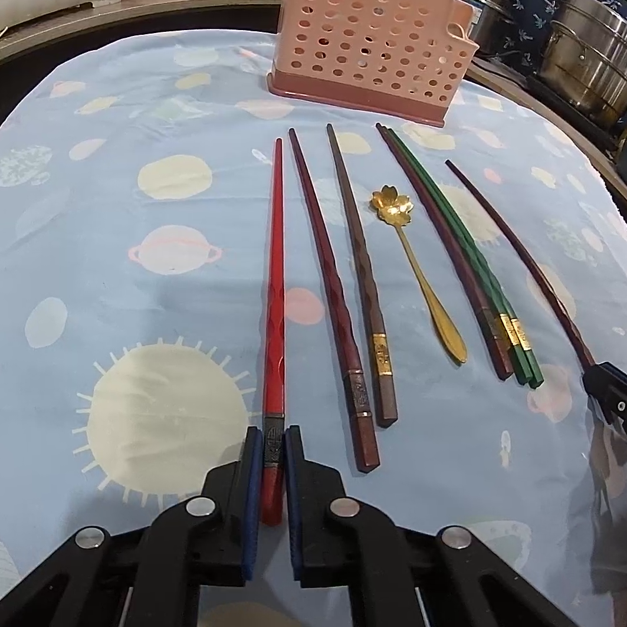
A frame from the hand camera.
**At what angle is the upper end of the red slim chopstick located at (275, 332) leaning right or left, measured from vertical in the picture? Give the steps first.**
Ends: upper (278, 138); lower (271, 525)
Result: 1° right.

